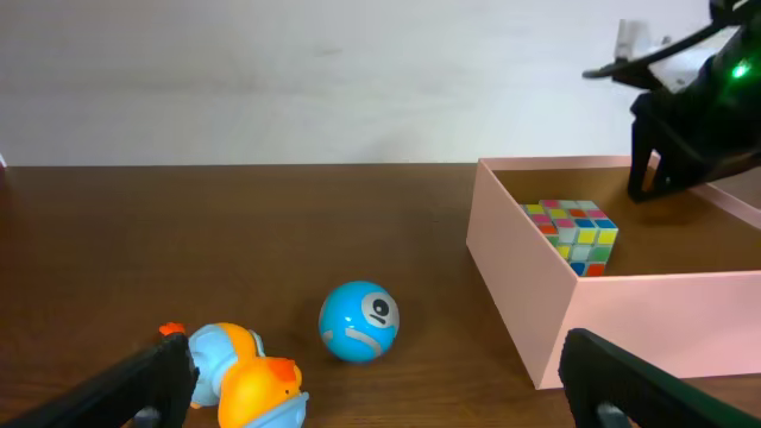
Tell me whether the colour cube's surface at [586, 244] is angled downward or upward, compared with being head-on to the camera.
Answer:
down
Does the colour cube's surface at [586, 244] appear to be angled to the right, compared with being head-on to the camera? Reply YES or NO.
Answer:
YES
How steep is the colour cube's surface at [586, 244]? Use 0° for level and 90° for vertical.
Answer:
89°
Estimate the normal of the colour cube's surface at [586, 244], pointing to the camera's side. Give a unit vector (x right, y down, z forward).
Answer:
(0.08, 0.51, -0.86)
